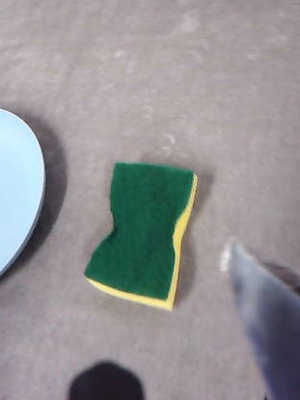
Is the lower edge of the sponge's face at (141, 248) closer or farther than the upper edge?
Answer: Closer
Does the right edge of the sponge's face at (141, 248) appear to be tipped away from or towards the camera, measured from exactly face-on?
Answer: Towards
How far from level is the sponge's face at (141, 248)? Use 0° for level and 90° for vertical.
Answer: 2 degrees
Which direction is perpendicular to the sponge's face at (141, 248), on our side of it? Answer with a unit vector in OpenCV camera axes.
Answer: [-0.26, -0.32, -0.91]
